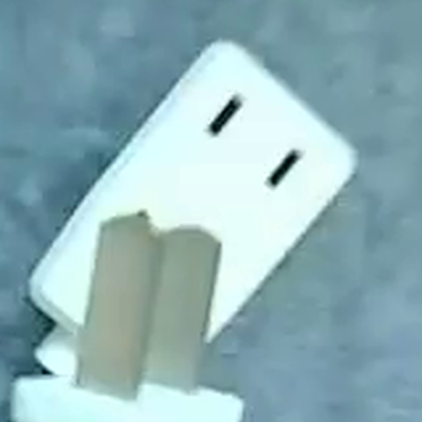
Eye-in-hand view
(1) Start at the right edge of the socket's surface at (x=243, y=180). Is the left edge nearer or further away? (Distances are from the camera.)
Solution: Nearer
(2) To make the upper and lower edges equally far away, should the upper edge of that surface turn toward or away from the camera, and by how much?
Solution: Turn it 2° toward the camera
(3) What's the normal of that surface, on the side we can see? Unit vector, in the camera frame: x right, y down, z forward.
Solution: (0.16, 0.00, -0.99)
